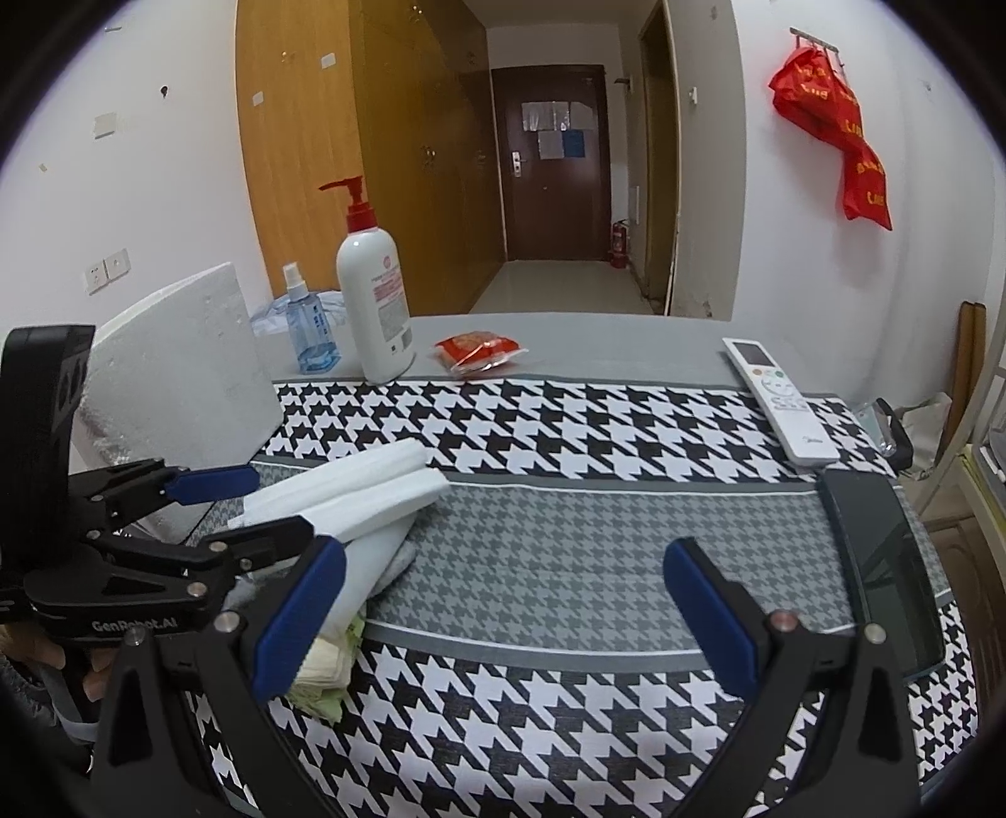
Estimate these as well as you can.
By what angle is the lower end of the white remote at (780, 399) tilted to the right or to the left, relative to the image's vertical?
right by 32 deg
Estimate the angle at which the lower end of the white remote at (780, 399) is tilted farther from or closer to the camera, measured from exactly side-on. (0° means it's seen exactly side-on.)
closer by 49 deg
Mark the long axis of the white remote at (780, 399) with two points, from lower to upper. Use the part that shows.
(821, 472) and (732, 331)
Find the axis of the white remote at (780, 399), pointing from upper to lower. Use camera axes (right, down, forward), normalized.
(-0.17, 0.58, -0.79)
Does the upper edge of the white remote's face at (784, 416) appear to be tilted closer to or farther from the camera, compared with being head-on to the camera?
farther
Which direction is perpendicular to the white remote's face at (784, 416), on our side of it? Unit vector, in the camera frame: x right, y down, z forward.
(-0.10, -0.81, -0.57)
